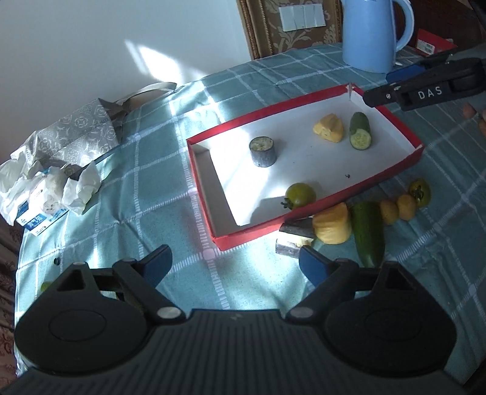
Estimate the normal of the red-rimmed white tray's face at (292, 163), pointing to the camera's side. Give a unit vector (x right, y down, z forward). [-0.19, -0.56, -0.81]
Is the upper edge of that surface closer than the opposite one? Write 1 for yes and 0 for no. 0
